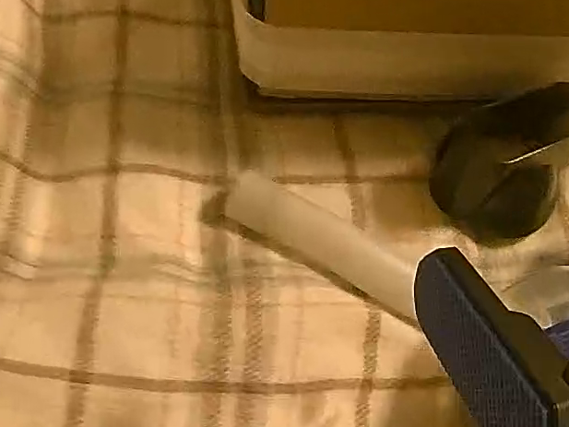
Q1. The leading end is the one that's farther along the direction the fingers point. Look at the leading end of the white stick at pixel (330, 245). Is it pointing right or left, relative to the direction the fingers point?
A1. left

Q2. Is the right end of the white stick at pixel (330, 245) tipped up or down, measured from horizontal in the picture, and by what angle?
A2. down by 31 degrees

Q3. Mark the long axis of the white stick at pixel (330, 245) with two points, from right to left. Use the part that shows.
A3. (427, 302) and (232, 186)

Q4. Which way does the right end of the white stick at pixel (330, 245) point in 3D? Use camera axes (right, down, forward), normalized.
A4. x=0.85, y=0.52, z=-0.05

